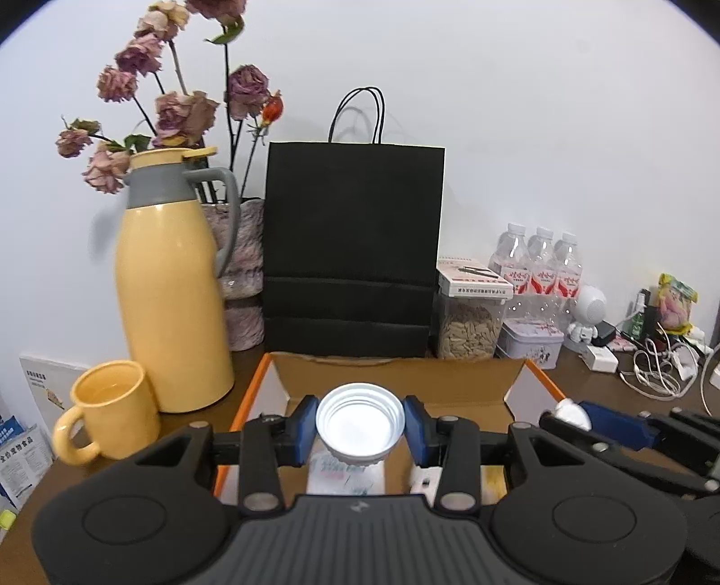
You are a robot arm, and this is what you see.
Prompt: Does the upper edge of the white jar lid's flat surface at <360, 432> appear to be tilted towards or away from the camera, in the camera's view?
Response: Away

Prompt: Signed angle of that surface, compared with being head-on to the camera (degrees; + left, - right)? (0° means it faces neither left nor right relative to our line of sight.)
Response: -2

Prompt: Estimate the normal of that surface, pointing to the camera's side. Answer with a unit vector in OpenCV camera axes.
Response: (0.02, -0.81, -0.59)

